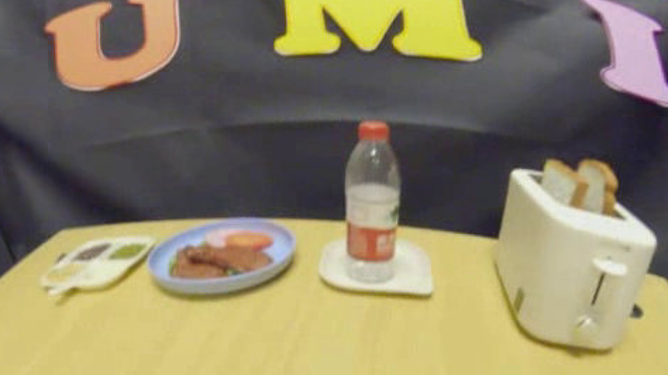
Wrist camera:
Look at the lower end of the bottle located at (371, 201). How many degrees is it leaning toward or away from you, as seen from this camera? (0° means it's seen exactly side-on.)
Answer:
Away from me by 17 degrees
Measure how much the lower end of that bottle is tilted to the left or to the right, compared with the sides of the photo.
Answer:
To the left by 1 degree
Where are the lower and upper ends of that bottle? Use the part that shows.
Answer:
(369, 283) and (371, 121)
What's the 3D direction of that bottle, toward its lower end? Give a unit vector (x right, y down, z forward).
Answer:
x=0.01, y=0.97, z=0.25
